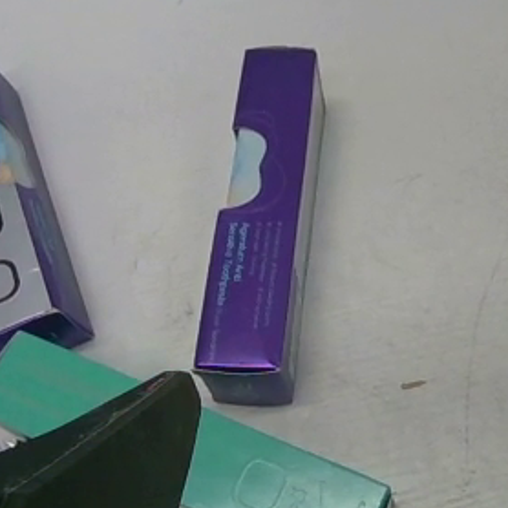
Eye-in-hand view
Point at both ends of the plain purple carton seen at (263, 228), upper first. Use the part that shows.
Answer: (294, 46) and (233, 404)
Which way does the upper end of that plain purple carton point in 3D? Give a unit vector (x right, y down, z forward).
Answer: x=0.15, y=-0.87, z=0.47
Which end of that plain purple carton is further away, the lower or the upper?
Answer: Upper
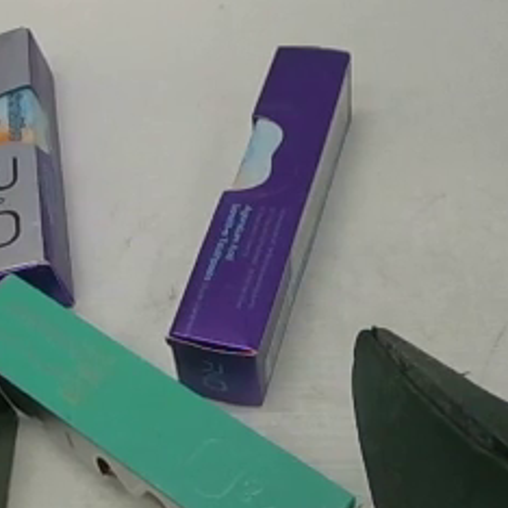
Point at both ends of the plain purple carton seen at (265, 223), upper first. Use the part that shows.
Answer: (324, 46) and (207, 396)
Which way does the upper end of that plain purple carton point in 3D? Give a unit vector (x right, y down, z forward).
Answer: x=0.26, y=-0.79, z=0.56
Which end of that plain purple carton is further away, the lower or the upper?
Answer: Upper
